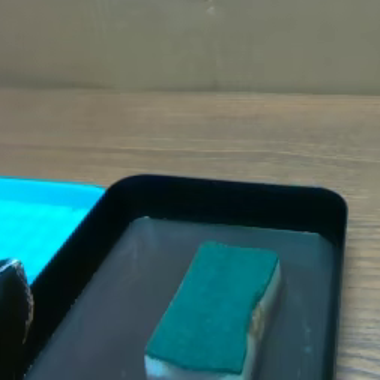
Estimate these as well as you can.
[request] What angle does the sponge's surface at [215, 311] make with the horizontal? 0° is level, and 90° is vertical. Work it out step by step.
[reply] Normal (right, down, forward): x=-0.12, y=-0.82, z=-0.56
Up: x=-0.11, y=-0.83, z=-0.55
Result: 0°
